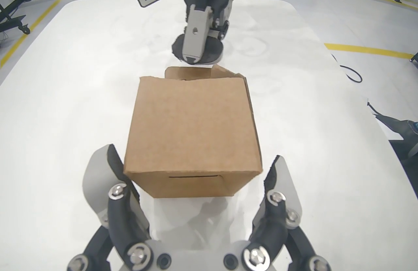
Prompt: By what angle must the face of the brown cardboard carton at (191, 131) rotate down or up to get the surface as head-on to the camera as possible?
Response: Turn it 36° down

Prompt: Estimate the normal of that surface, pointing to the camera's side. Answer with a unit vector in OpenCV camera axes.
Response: [0.06, -0.57, -0.82]

